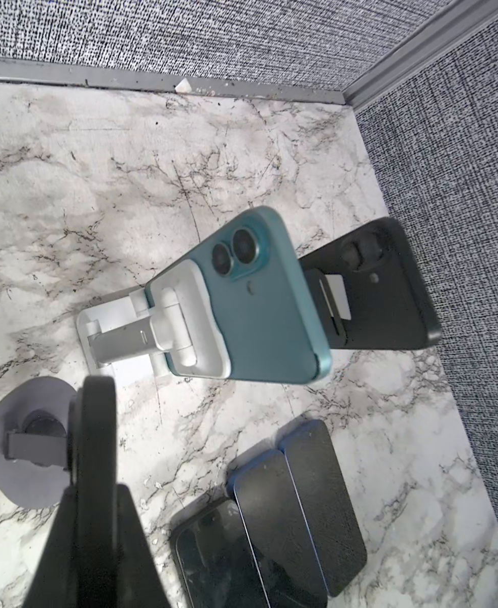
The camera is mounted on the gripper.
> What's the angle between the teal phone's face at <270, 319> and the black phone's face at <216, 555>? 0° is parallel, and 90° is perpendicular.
79°
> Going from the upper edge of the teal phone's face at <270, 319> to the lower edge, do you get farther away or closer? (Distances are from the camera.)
farther away
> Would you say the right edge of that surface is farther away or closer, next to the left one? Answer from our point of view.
closer
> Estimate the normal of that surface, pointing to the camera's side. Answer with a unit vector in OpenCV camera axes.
[-0.74, 0.27, -0.61]
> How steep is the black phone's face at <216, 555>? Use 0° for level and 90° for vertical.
1°
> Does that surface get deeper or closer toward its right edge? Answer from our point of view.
deeper
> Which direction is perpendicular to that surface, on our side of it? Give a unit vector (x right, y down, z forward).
[0.73, -0.19, -0.65]
